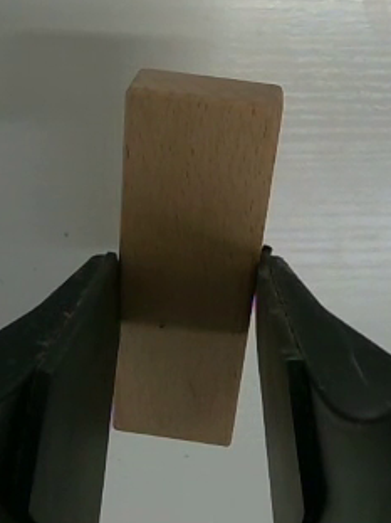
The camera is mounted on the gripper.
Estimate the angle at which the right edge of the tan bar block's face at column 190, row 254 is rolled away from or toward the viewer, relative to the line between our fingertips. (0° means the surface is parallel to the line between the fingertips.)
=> 2° toward the viewer.
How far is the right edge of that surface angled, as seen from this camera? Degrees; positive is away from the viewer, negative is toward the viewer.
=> -5
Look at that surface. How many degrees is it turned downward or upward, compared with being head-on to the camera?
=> 30° downward.
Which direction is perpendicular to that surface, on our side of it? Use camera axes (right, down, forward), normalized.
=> x=-0.06, y=0.51, z=-0.86
